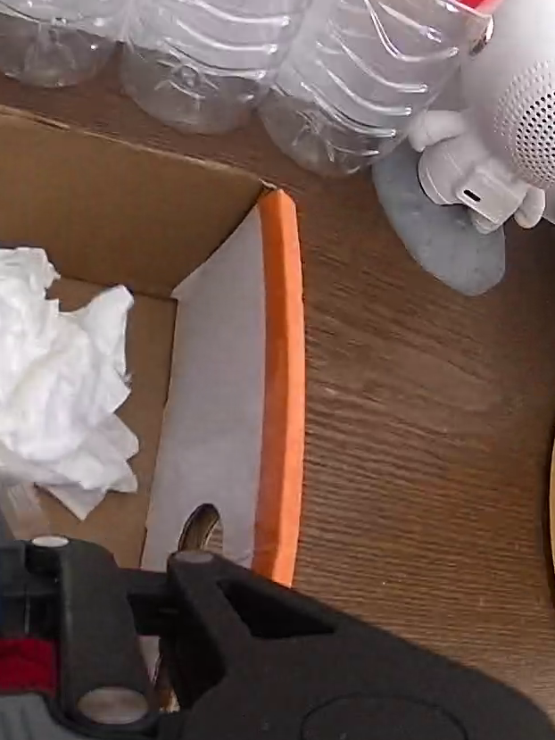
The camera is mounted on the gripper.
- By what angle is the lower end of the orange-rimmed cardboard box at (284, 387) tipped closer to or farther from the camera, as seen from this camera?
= Closer to the camera by 24 degrees
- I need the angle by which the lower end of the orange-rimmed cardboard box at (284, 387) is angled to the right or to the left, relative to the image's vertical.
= To the left by 1 degree
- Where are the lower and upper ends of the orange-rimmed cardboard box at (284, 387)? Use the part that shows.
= (270, 584) and (278, 189)
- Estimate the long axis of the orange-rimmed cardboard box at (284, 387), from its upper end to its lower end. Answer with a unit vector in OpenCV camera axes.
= [-0.01, 0.91, -0.40]
